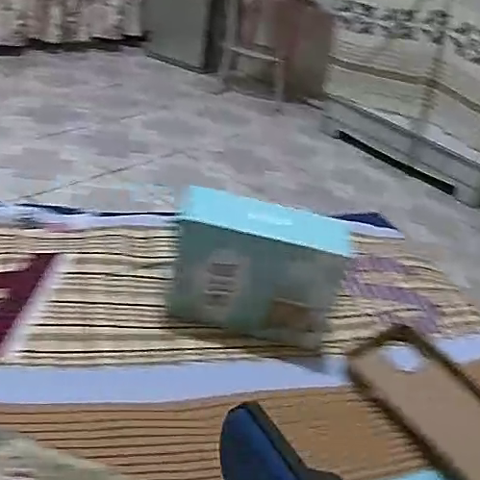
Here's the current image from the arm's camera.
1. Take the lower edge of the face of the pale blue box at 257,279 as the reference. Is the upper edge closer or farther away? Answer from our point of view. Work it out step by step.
Normal (right, down, forward): x=-0.05, y=0.43, z=-0.90
Result: closer
